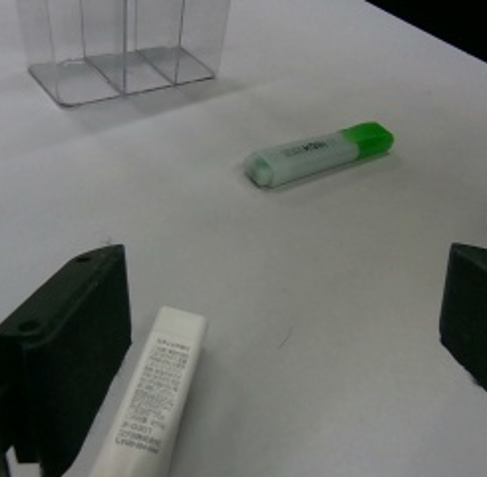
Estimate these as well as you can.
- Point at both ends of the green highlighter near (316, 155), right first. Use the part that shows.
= (391, 133) and (246, 176)
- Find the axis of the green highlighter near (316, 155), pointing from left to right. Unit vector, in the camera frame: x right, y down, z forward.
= (0.80, -0.31, 0.52)
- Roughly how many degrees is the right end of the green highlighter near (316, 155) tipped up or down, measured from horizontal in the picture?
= 16 degrees up
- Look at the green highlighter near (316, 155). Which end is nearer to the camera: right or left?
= the left end
